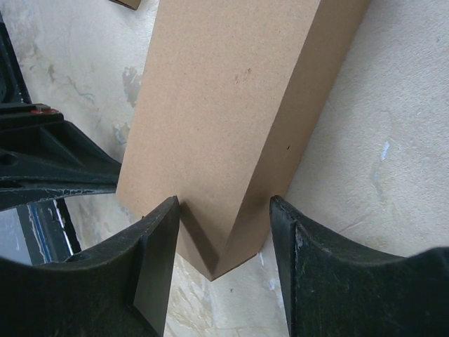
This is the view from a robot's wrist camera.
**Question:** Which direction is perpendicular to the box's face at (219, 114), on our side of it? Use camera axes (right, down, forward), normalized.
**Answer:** (-0.57, 0.07, -0.82)

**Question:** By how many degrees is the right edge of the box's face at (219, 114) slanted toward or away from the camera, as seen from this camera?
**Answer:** 36° toward

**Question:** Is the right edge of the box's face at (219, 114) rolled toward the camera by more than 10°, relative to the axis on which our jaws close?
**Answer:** yes

